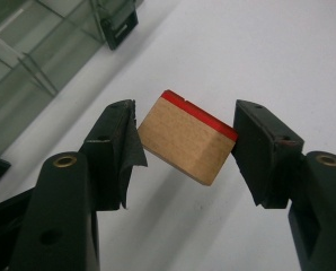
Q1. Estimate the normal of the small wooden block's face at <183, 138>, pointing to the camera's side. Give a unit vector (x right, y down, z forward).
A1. x=0.06, y=-0.13, z=-0.99

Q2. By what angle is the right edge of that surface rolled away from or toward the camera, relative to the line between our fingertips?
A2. 4 degrees away

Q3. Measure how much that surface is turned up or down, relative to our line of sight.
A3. 7 degrees up

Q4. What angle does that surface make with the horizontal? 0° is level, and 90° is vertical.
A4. 9 degrees

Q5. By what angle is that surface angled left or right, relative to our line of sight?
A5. 7 degrees right

